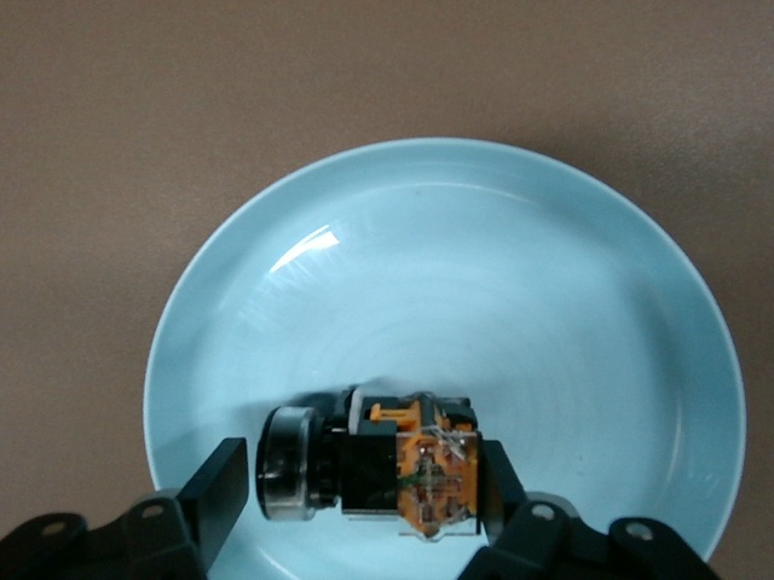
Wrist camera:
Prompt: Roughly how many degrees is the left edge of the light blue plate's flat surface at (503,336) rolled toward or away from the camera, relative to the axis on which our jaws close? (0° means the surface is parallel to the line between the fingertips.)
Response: 6 degrees away from the camera.

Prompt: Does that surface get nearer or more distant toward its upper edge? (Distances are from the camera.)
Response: Nearer.

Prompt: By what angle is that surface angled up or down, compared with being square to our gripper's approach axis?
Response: 7 degrees down.

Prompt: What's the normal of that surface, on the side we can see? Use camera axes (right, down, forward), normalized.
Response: (-0.11, 0.21, -0.97)

